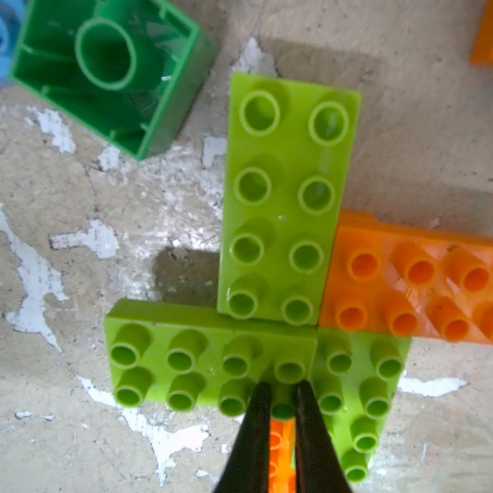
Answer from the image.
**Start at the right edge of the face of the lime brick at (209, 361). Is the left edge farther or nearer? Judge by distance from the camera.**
farther

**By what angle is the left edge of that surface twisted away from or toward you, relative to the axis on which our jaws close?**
toward me by 1 deg

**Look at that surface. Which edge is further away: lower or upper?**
the lower edge

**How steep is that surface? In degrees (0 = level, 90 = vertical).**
4 deg

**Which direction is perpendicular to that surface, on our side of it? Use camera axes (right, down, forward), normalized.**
(-0.10, 0.34, -0.94)

